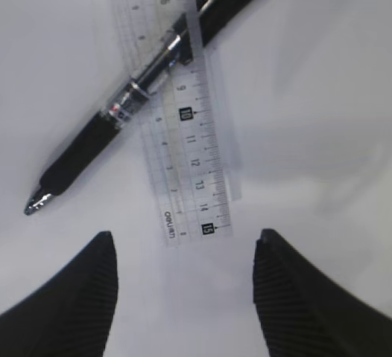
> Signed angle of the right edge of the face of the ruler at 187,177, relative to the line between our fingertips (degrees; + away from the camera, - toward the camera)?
-1
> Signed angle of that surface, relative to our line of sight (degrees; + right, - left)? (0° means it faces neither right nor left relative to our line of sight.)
0
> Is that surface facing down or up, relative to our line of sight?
Down
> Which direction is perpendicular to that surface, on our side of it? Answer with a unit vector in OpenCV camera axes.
(0.03, 0.21, -0.98)
